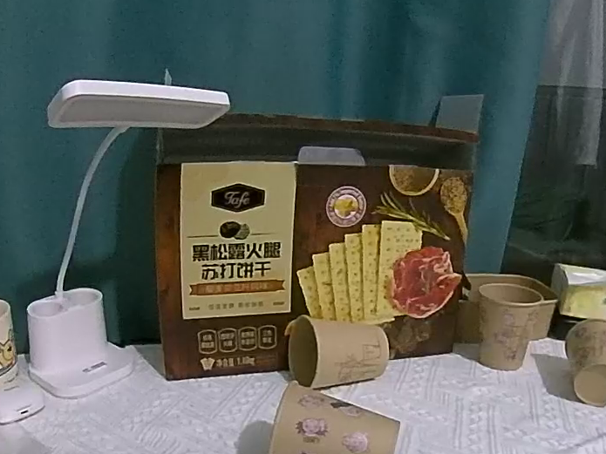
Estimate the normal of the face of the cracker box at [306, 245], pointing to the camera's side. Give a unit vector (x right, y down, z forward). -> x=0.23, y=0.17, z=-0.96
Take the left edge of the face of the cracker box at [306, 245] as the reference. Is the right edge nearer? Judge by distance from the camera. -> no
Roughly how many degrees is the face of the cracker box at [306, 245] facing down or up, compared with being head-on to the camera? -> down by 12 degrees
